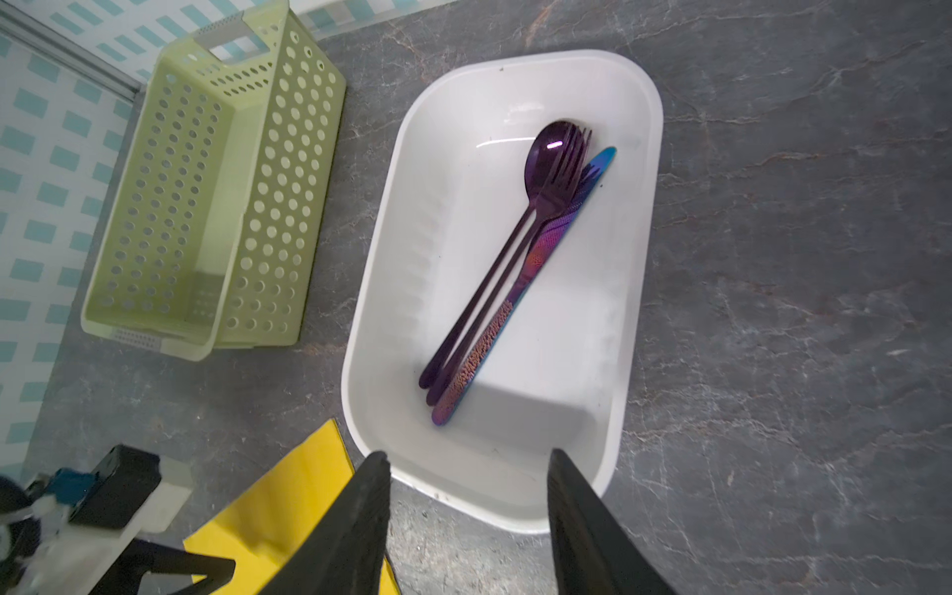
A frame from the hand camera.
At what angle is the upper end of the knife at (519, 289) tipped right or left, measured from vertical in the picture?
33° right
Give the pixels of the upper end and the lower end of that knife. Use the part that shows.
(611, 145) and (433, 422)
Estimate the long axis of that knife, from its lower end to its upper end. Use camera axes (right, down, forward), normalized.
(0.56, -0.83, -0.06)
